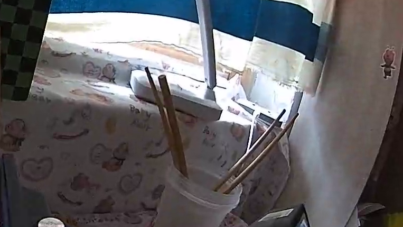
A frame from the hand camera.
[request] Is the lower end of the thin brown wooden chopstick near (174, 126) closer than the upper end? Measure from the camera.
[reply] Nope
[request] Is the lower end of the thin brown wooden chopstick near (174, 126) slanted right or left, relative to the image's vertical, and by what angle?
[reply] Right by 13°
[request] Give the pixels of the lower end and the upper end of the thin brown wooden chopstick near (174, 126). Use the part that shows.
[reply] (184, 178) and (160, 75)
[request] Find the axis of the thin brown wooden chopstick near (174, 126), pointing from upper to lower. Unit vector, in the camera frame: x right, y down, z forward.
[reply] [0.20, 0.85, 0.50]
